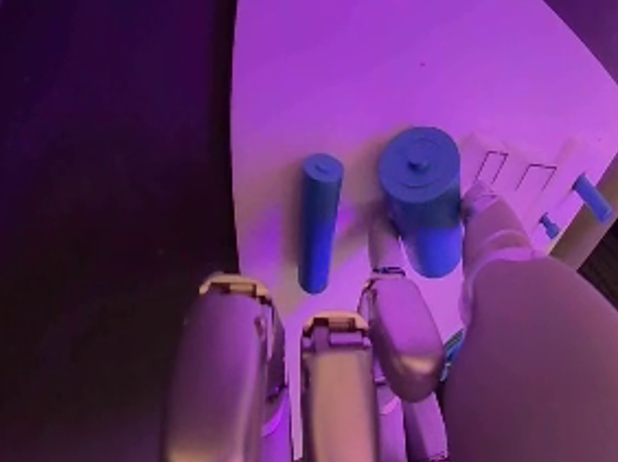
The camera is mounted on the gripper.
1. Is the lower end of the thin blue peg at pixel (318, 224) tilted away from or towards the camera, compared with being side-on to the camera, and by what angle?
Away by 40°.
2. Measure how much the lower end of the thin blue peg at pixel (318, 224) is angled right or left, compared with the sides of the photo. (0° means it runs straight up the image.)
Left by 5°.
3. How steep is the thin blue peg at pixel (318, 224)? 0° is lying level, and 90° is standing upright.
3°.
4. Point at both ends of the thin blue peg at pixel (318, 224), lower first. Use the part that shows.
(313, 294) and (325, 154)
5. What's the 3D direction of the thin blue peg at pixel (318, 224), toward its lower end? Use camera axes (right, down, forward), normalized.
x=-0.05, y=0.77, z=0.63
